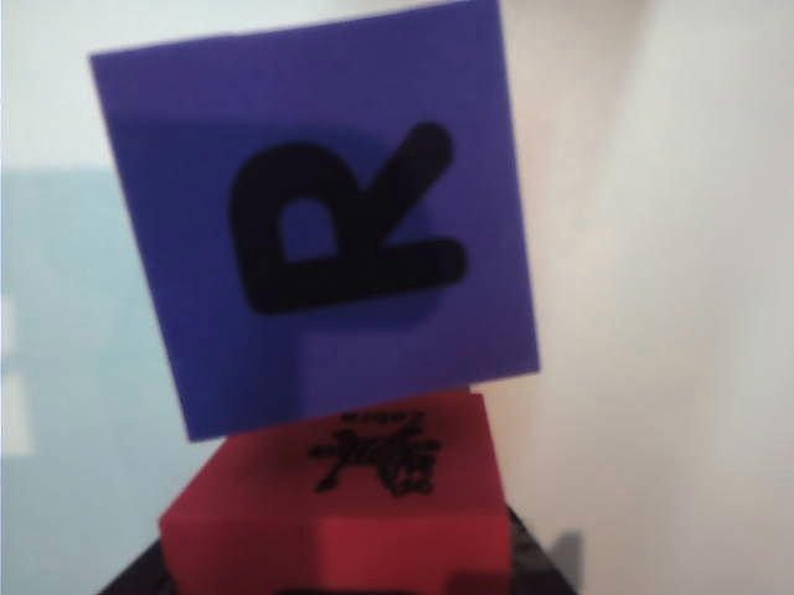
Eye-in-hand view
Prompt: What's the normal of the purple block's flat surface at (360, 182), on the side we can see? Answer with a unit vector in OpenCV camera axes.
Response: x=0.09, y=0.14, z=-0.99

